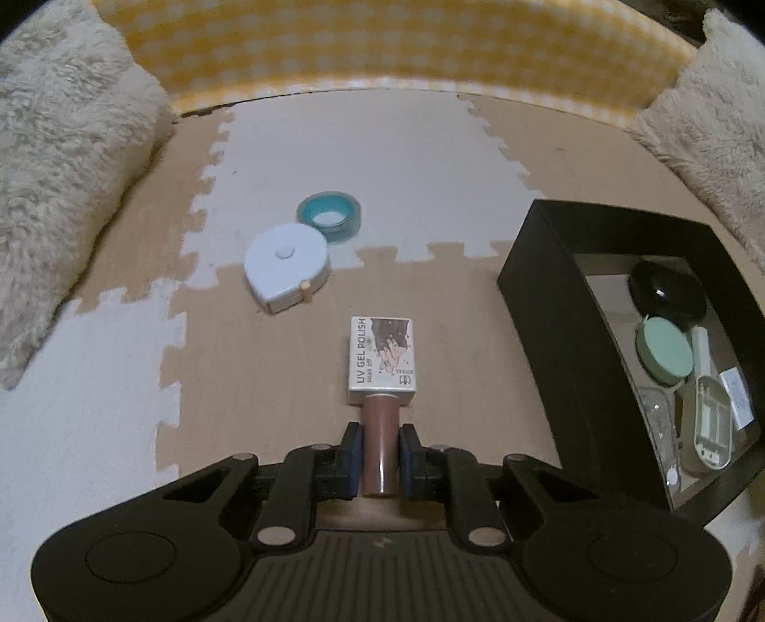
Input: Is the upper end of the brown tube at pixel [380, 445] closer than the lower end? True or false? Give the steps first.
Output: Ends: upper [381, 394]; lower [380, 495]
Axis, lower to upper (right, down, forward): x=0.01, y=-0.74, z=0.67
Result: False
